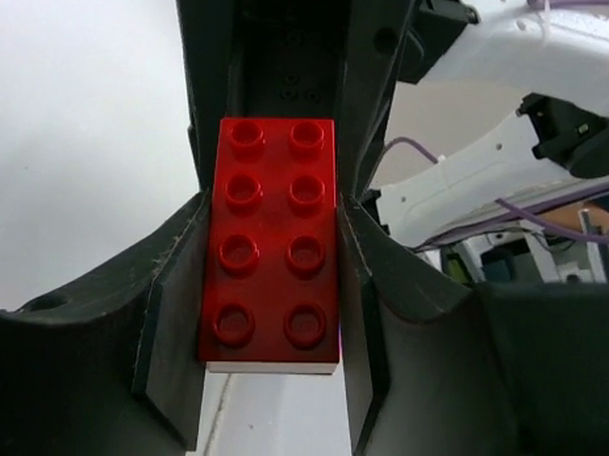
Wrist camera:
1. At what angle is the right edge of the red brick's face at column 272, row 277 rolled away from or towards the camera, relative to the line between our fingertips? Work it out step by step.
Normal (right, down, forward): x=0.02, y=-0.41, z=-0.91
Line between the fingertips: x=1.00, y=-0.01, z=0.01
Result: away by 1 degree
